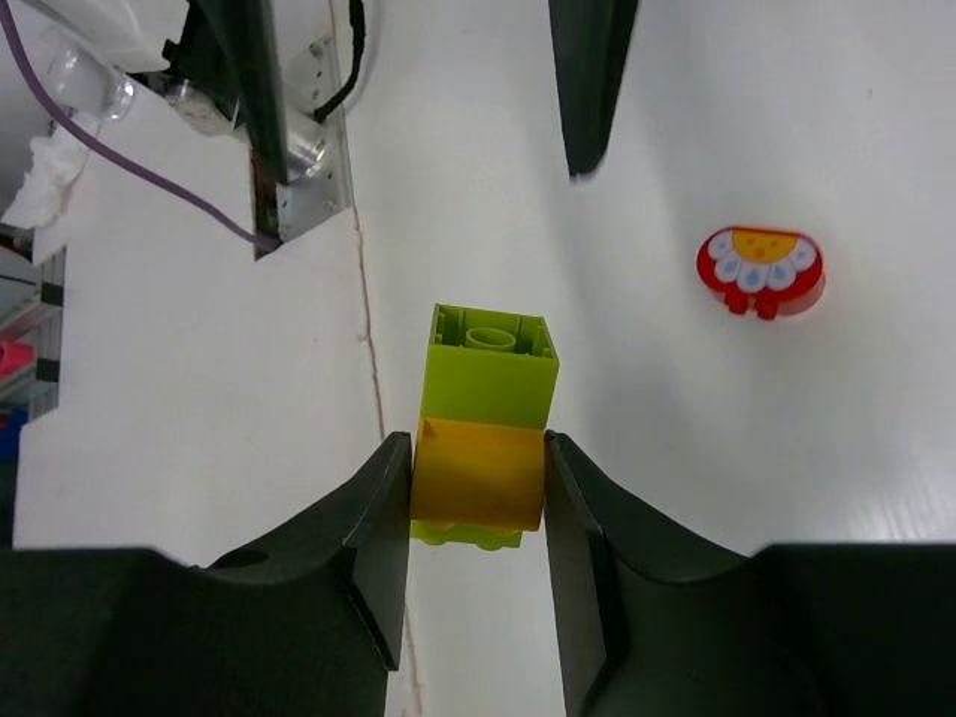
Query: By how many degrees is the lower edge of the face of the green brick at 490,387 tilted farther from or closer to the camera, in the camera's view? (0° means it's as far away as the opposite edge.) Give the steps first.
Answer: Normal (right, down, forward): x=0.02, y=0.33, z=-0.95
Result: 22° farther
